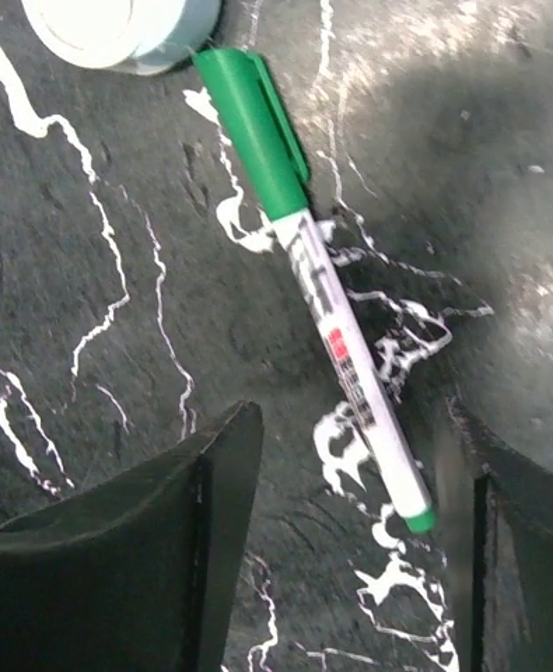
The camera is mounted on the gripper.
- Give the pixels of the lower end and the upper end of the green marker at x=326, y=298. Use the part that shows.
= x=421, y=534 and x=223, y=43
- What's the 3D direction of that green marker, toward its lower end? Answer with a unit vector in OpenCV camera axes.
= x=0.39, y=0.89, z=0.25
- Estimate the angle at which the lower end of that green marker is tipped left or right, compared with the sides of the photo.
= 22° right
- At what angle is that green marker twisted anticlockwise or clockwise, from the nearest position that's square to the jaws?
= 23° anticlockwise
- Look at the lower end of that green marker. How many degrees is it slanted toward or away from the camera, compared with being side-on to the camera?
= 15° away
